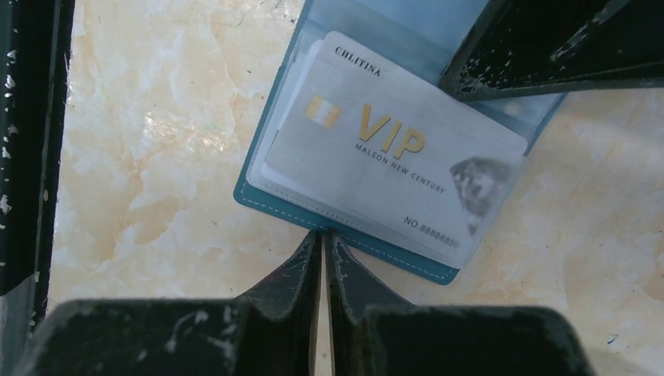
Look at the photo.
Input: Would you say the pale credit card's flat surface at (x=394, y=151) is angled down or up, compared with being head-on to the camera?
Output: down
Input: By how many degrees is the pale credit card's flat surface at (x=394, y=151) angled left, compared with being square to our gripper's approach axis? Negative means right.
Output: -1
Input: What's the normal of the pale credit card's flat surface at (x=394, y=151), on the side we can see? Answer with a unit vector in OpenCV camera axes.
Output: (0.02, 0.25, -0.97)
